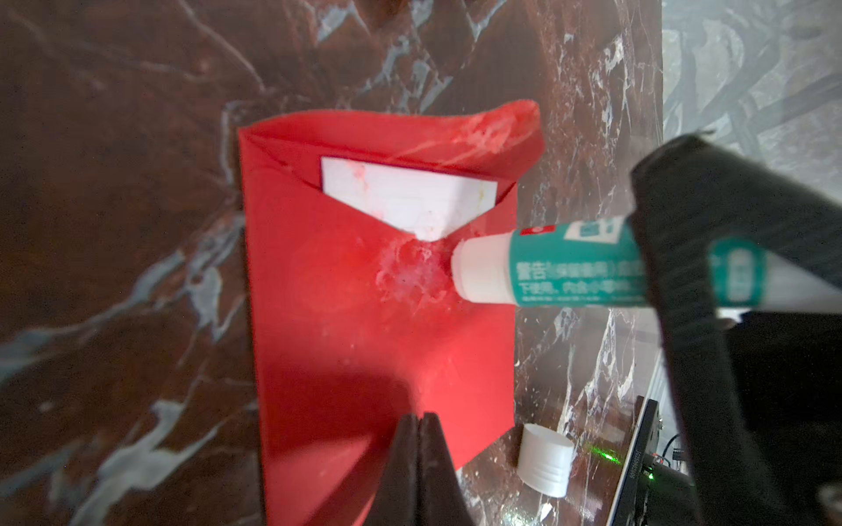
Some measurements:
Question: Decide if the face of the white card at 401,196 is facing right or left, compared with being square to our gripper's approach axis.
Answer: right

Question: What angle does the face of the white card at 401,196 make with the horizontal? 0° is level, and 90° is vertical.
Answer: 5°

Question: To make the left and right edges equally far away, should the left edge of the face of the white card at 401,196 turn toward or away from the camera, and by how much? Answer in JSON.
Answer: {"turn": "away", "degrees": 36}

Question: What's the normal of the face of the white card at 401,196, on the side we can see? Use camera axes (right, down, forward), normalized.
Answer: x=0.64, y=0.13, z=-0.76

